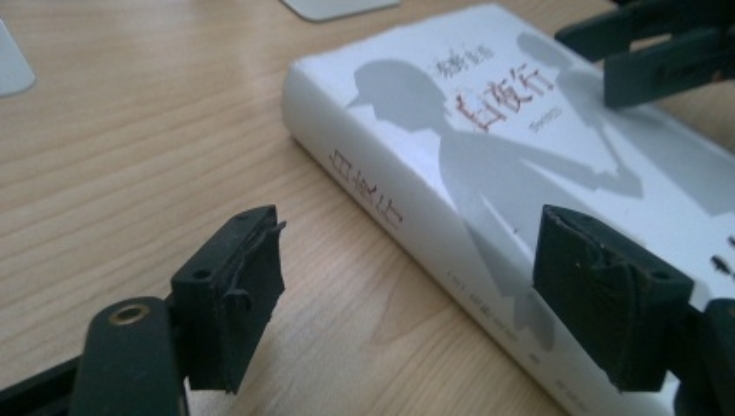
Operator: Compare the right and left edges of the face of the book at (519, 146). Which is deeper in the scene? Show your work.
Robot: Normal (right, down, forward): (0.21, -0.56, -0.80)
Result: right
